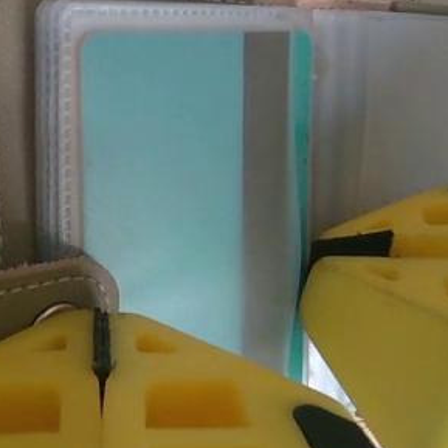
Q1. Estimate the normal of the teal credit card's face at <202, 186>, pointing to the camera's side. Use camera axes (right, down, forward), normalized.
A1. x=0.70, y=0.20, z=-0.68

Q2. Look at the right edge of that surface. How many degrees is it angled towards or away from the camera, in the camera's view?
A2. 43 degrees away

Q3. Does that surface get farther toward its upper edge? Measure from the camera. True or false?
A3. False

